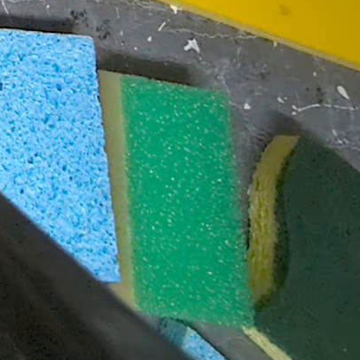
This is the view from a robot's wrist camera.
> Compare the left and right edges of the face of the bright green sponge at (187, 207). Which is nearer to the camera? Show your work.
Normal (right, down, forward): [0.73, 0.09, -0.67]
Result: Left.
